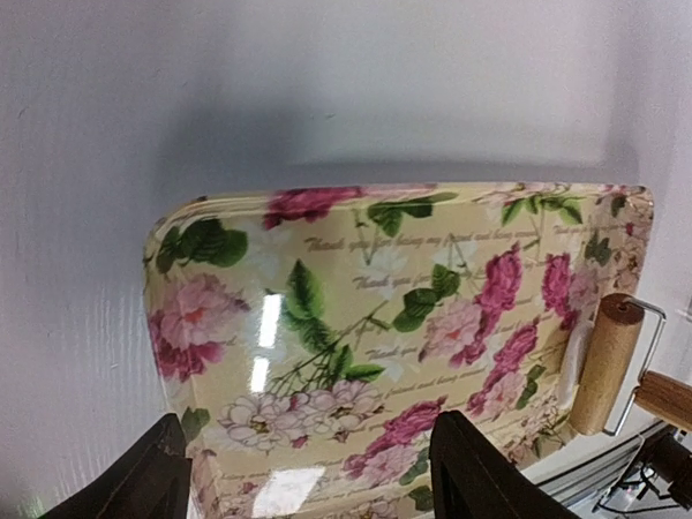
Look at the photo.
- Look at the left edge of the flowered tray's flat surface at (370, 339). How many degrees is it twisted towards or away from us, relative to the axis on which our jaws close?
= Towards by 16°
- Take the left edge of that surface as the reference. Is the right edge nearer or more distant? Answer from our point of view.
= More distant
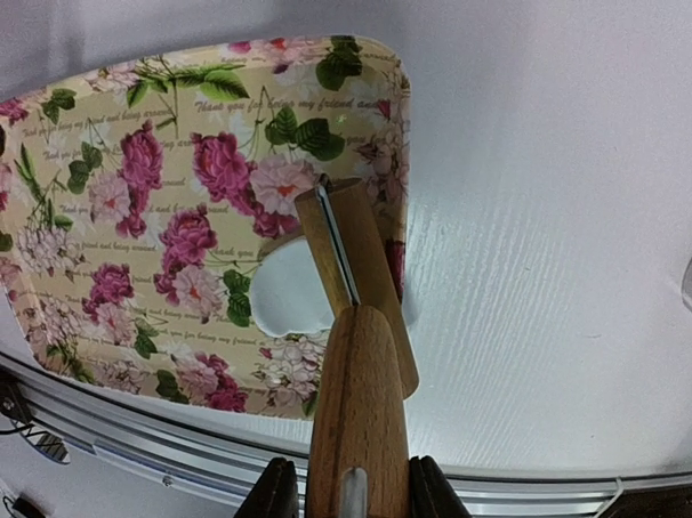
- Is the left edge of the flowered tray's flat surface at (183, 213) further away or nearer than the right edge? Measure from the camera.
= Further away
